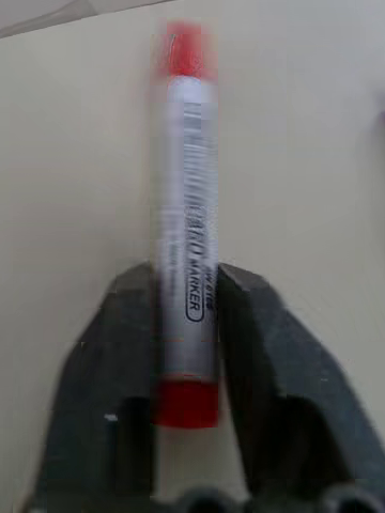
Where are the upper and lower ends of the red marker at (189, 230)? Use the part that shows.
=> (189, 22) and (187, 427)
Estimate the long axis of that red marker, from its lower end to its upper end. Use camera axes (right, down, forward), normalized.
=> [0.00, -0.89, 0.45]
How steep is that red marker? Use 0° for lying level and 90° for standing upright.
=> 2°
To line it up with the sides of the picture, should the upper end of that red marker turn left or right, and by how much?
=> 0°
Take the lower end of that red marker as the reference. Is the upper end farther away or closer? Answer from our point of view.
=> farther away
